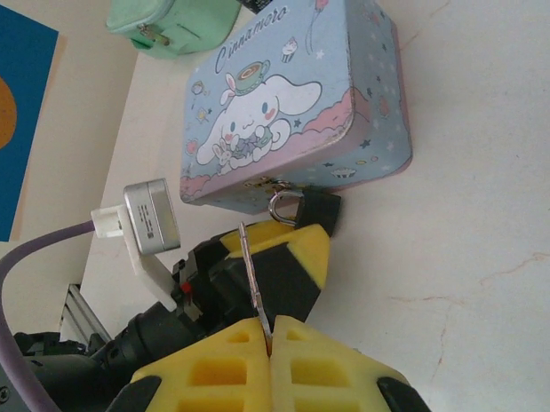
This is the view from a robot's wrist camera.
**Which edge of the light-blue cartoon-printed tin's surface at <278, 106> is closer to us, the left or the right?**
The right edge

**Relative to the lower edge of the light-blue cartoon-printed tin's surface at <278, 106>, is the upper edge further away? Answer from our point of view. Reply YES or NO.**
YES

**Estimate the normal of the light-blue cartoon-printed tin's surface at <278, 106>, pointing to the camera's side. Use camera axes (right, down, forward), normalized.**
x=-0.71, y=-0.18, z=-0.68

